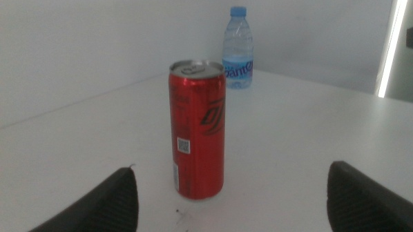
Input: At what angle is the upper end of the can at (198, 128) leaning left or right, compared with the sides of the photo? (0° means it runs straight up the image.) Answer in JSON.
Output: {"direction": "left", "degrees": 1}
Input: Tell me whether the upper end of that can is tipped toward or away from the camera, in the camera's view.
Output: toward
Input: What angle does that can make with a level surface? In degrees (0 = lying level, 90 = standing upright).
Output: 87 deg
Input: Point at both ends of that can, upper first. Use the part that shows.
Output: (197, 60) and (199, 199)
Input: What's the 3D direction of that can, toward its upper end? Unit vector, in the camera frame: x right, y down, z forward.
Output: x=0.00, y=-0.87, z=-0.50
